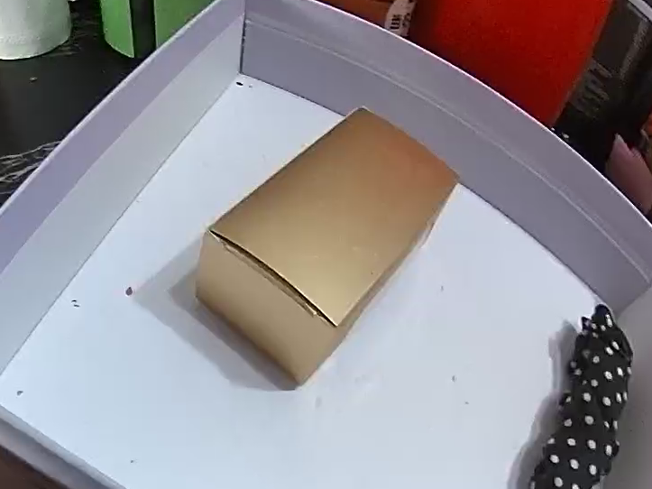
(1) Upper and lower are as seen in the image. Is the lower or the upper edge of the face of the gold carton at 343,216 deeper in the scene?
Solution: The upper edge
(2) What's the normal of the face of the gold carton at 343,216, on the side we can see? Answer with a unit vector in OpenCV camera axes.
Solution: x=0.31, y=-0.62, z=-0.72
